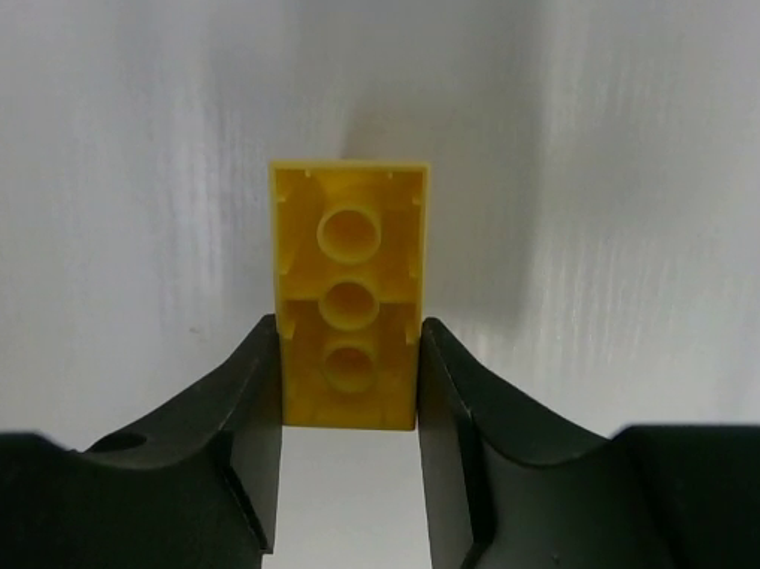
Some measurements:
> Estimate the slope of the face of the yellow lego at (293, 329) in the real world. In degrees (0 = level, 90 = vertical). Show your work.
Normal (right, down, forward): [0.00, 0.39, -0.92]
Up: [-0.09, 0.38, -0.92]
Result: 5°
